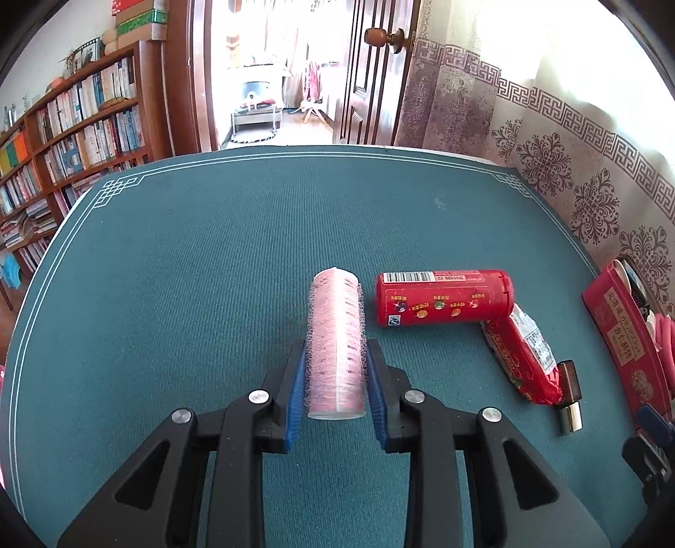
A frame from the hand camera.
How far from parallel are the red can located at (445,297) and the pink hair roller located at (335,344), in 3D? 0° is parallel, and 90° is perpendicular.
89 degrees
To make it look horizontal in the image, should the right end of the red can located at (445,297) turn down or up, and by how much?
turn it down by 3 degrees
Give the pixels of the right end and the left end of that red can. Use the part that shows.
(514,293) and (376,300)
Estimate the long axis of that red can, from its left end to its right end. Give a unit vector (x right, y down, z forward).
[0.99, -0.04, -0.12]
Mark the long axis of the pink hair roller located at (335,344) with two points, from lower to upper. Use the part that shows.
(330,419) and (340,268)
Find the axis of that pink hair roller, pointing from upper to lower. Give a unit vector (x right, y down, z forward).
[-0.06, 0.81, -0.59]
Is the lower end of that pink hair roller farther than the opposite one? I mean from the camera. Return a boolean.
false
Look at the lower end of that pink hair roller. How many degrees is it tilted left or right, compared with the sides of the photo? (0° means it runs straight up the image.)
left by 4 degrees
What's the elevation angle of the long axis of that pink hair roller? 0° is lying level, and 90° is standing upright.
5 degrees
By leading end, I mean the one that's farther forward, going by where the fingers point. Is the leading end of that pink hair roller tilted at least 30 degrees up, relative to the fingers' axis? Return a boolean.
true
